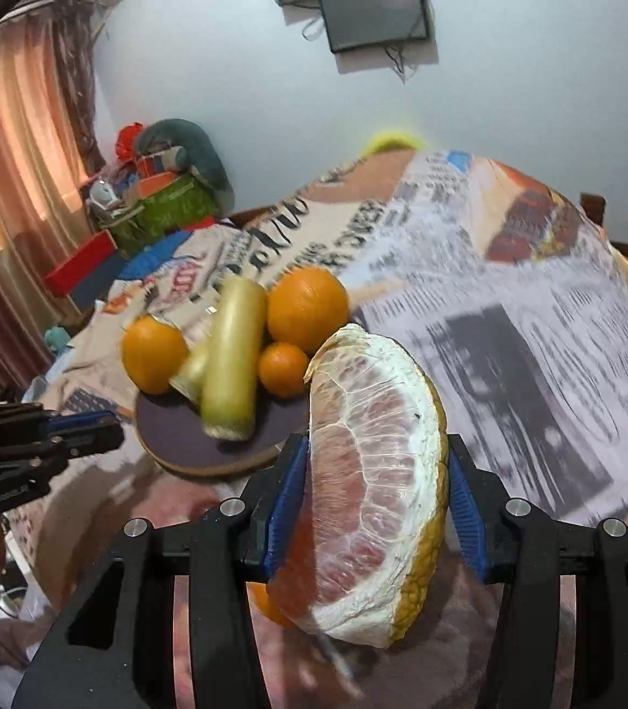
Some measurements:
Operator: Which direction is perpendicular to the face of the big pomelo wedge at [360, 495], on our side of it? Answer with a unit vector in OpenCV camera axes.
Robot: [-0.51, -0.53, -0.68]
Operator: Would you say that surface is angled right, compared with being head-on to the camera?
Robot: No.
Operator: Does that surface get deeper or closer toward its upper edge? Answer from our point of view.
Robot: Deeper.
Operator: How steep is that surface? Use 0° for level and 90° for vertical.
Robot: 21 degrees.
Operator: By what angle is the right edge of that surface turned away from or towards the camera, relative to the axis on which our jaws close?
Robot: Towards by 23 degrees.
